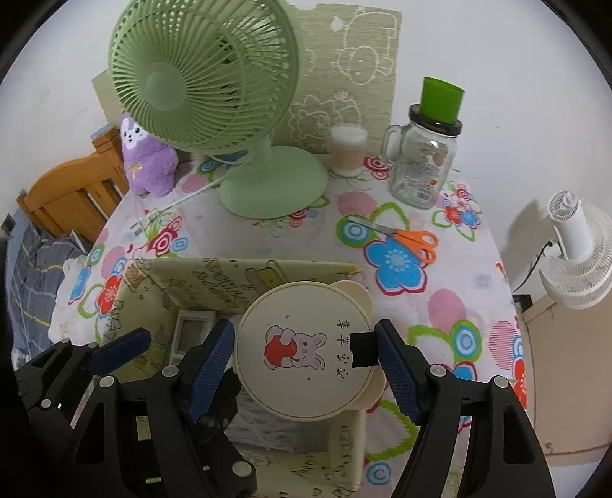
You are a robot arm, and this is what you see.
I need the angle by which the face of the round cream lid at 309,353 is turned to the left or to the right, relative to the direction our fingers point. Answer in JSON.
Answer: {"direction": "left", "degrees": 8}
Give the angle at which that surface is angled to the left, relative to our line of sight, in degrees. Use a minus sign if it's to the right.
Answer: 5
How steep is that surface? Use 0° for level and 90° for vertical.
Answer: 12 deg.
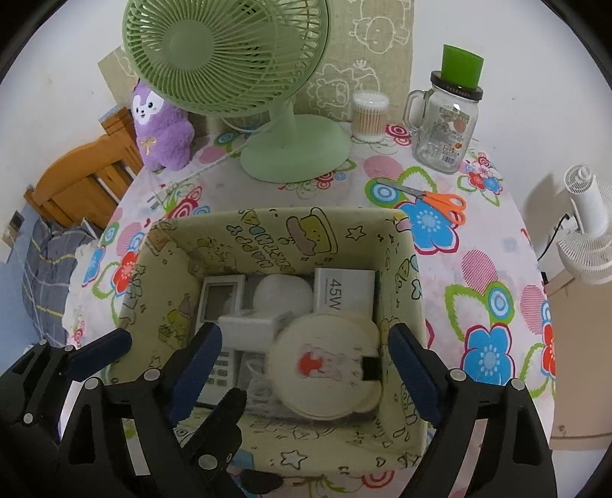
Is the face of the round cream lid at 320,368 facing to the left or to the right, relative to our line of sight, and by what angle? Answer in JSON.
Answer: {"direction": "right", "degrees": 13}
